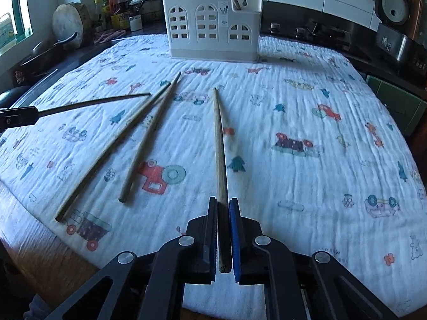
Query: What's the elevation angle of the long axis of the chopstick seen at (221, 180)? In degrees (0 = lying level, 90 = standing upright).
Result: 9 degrees.
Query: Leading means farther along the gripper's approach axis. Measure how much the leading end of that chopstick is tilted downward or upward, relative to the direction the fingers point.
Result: 24 degrees upward.
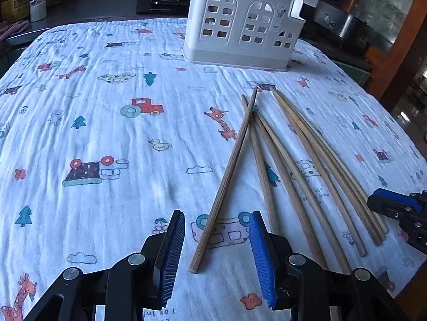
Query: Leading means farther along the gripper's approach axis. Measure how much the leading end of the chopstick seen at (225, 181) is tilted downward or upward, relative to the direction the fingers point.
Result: 33 degrees upward.
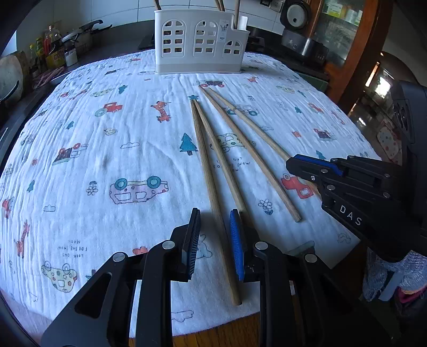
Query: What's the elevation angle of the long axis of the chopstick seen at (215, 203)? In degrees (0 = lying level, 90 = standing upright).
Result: 1 degree.
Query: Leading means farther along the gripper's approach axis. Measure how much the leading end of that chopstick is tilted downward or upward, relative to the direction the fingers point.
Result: 42 degrees upward.
